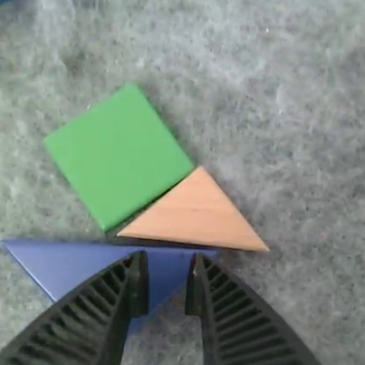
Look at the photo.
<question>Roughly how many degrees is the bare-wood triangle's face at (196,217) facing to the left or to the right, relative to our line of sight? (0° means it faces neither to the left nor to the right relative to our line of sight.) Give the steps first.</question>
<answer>Normal (right, down, forward): [0.04, -0.11, -0.99]
Result: 4° right</answer>
